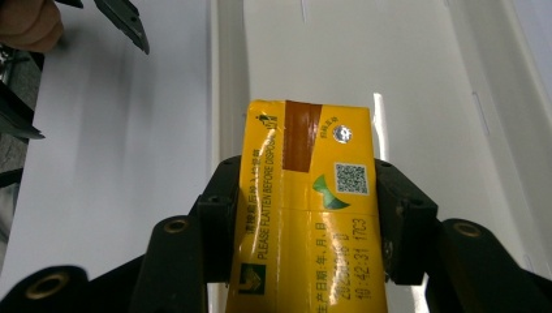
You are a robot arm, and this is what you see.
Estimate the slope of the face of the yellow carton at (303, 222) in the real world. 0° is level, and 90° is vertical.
8°
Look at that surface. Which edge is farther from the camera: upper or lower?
upper
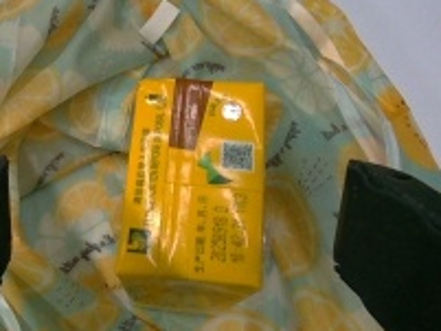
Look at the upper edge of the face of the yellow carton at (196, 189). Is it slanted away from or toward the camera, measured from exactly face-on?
away
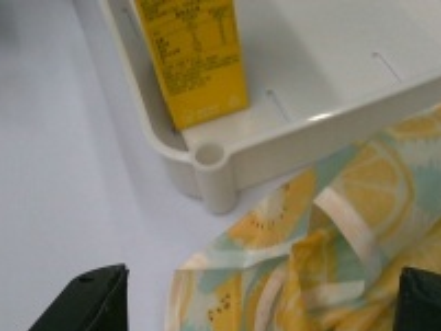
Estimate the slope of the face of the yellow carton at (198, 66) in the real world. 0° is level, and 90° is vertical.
88°
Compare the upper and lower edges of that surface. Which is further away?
lower
